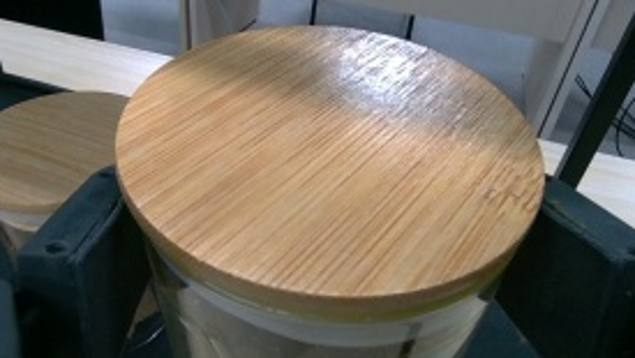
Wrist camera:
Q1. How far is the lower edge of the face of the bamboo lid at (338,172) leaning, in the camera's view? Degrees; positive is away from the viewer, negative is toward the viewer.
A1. -47

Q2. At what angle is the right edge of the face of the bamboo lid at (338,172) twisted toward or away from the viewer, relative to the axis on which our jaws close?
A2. away from the viewer by 2 deg

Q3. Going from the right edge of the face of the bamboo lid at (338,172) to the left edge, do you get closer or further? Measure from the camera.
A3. closer

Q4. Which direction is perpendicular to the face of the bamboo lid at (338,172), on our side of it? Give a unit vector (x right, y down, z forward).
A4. x=0.11, y=-0.72, z=-0.69

